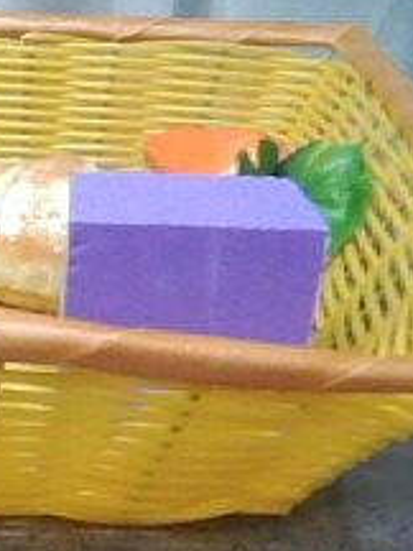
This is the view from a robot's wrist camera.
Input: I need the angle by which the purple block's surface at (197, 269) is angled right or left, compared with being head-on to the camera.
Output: right by 5°
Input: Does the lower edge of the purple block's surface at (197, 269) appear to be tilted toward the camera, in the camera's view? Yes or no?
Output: no
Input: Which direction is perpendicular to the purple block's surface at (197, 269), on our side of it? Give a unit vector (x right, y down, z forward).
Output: x=0.09, y=0.23, z=-0.97
